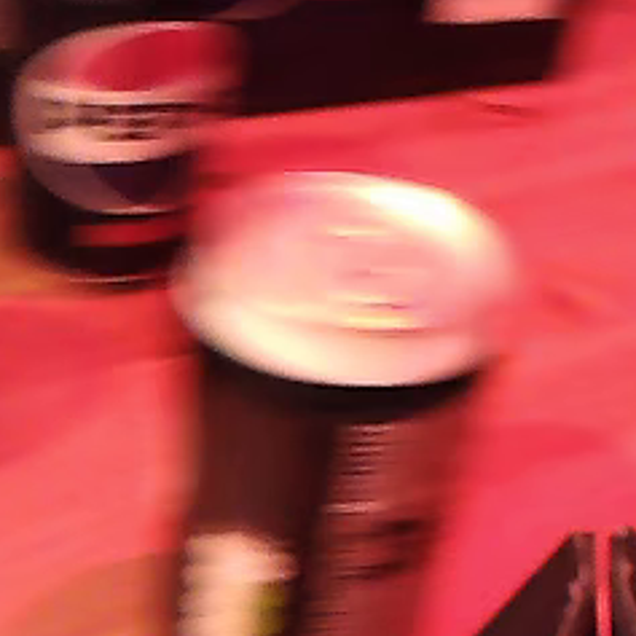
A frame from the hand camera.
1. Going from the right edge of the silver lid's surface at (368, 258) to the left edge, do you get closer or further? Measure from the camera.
Closer
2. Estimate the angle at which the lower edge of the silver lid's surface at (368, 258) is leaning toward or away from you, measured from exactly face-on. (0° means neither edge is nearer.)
53° toward me
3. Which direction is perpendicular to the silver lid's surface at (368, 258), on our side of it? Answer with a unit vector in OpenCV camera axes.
x=0.11, y=-0.77, z=-0.63
